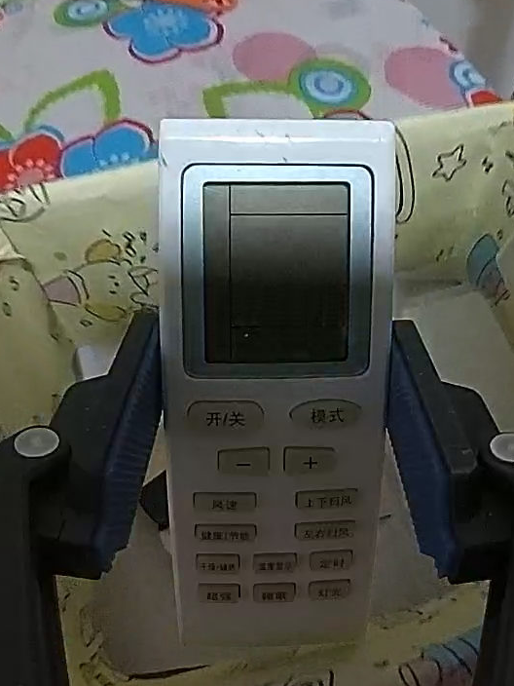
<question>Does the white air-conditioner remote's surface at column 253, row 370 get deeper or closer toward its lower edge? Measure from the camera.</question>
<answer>deeper</answer>
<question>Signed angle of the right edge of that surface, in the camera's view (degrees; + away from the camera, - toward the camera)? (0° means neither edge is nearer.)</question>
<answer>1</answer>
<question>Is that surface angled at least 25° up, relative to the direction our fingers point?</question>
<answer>no</answer>
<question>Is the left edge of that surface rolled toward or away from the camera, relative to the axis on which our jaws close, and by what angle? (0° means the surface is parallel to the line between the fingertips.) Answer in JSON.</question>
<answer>{"direction": "toward", "degrees": 1}</answer>
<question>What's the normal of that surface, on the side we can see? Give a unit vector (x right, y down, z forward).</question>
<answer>[0.02, 0.28, -0.96]</answer>
